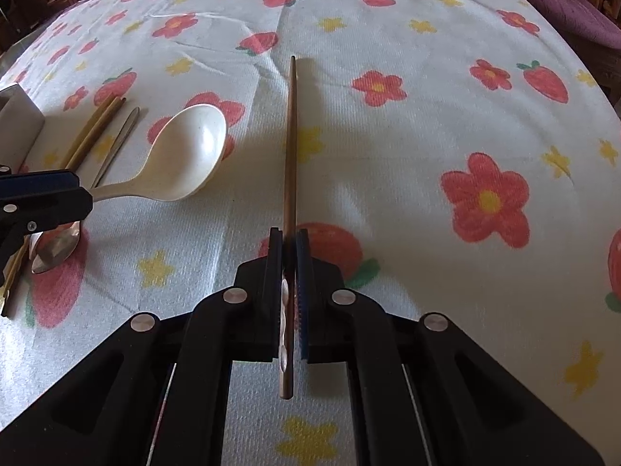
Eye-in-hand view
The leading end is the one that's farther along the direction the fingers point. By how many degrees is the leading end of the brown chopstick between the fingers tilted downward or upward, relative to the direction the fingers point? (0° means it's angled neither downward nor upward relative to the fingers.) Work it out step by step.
Ends: upper 292,55; lower 286,399
Axis, lower to upper (right, down, forward): x=-0.02, y=-0.89, z=0.45
Fingers: x=-0.07, y=-0.47, z=0.88
Result: 35° up.
